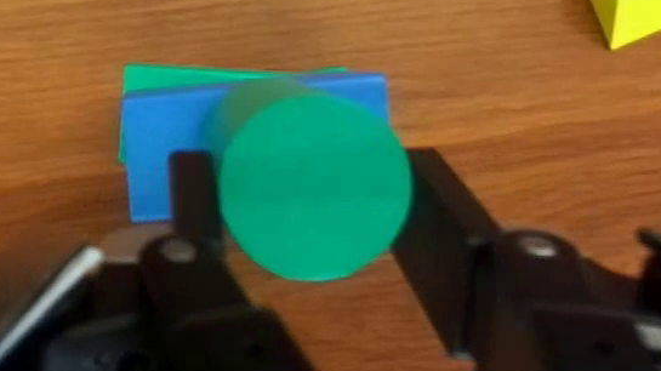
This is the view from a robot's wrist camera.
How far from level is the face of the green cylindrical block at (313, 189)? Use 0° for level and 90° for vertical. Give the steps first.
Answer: Normal (right, down, forward): (0.21, 0.07, -0.98)
Up: (0.16, 0.15, -0.98)
Result: 5°
